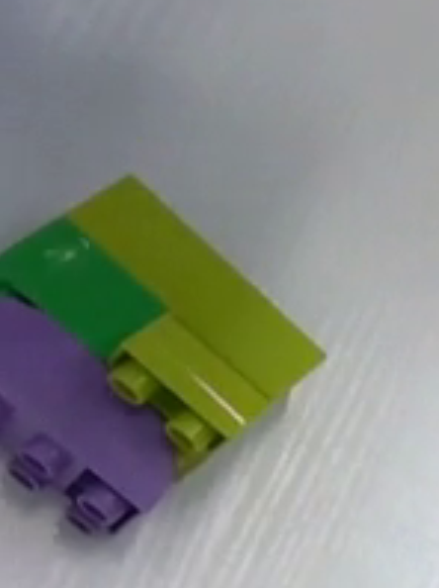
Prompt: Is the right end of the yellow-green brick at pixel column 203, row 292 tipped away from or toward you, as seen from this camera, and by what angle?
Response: Toward by 7°

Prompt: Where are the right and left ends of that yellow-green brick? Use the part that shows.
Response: column 298, row 383 and column 99, row 194

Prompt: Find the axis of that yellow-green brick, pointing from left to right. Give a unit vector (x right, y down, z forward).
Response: (0.66, 0.74, -0.11)

